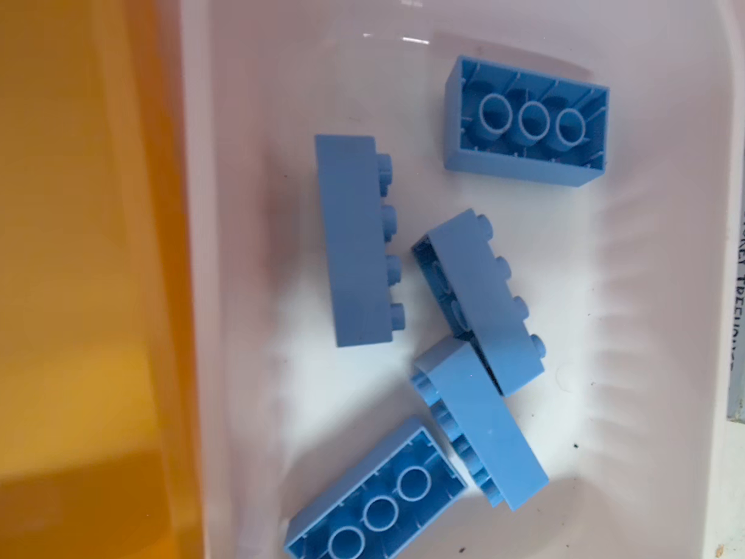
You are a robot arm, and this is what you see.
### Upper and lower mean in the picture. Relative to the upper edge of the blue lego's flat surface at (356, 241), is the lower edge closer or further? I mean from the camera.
Closer

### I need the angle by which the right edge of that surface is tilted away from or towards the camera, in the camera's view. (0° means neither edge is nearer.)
2° away

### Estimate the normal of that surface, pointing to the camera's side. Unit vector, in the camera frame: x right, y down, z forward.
(0.06, -0.07, -1.00)

